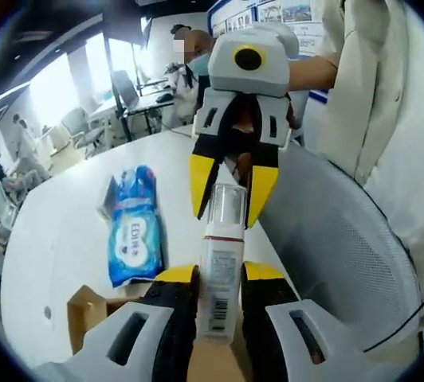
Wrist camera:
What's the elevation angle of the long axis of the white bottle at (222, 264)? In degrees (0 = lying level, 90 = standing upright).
18°
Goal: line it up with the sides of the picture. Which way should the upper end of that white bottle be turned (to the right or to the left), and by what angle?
turn it left by 5°
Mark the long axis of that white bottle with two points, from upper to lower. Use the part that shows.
(228, 184) and (214, 341)
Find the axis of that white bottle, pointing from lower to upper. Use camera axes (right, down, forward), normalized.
[0.10, -0.90, 0.43]
